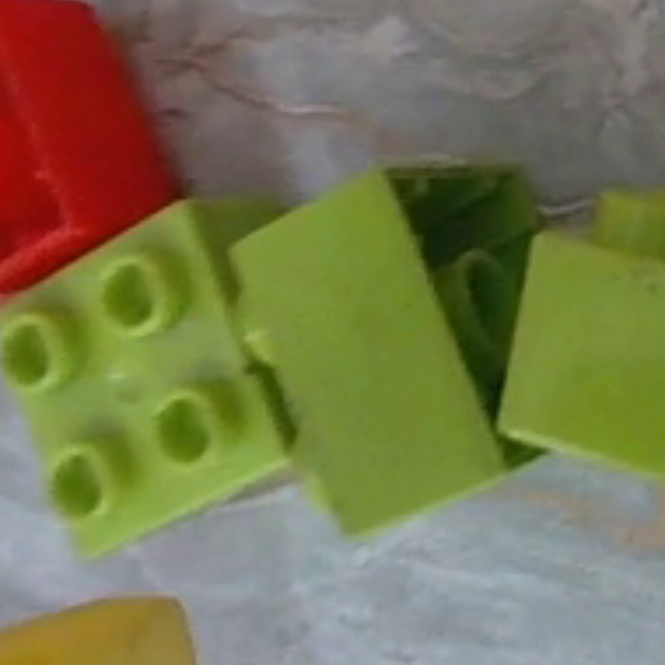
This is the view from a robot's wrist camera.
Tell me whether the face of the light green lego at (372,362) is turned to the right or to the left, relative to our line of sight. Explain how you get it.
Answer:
Normal (right, down, forward): [-0.52, 0.10, -0.85]
Result: To the left
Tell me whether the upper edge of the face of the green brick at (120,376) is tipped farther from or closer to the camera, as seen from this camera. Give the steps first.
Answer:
Normal (right, down, forward): [-0.52, 0.12, -0.85]
Result: Closer to the camera
